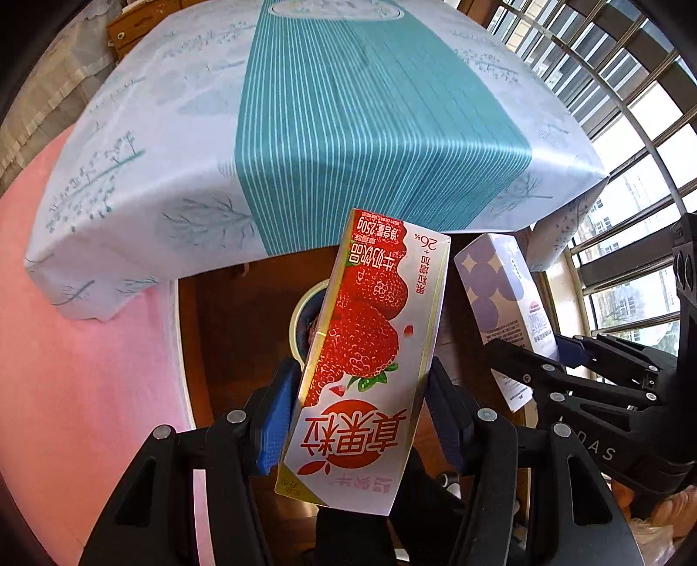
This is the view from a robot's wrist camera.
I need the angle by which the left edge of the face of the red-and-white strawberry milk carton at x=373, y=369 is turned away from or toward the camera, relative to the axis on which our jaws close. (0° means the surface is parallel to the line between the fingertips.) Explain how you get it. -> Normal (right, down, forward): [0.06, -0.34, -0.94]
Line between the fingertips: [1.00, 0.01, -0.02]
Result: toward by 5 deg
